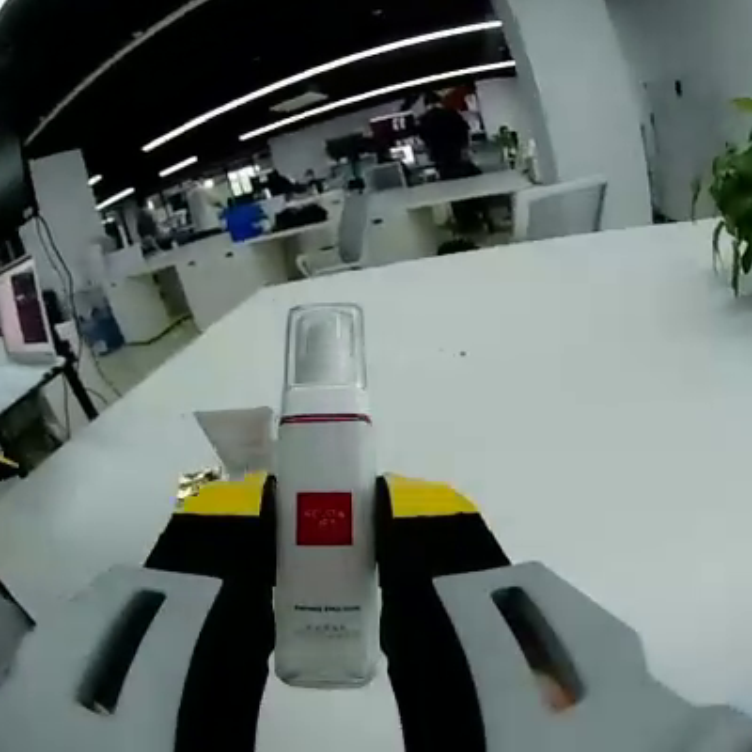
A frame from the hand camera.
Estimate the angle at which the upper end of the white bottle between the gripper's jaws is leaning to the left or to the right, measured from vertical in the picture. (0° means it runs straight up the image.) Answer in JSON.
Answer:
{"direction": "none", "degrees": 0}
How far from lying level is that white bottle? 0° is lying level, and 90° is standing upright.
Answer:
36°
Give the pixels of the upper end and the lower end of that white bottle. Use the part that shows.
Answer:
column 326, row 305 and column 324, row 687
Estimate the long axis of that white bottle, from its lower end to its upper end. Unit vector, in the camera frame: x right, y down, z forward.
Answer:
[-0.05, -0.92, 0.40]
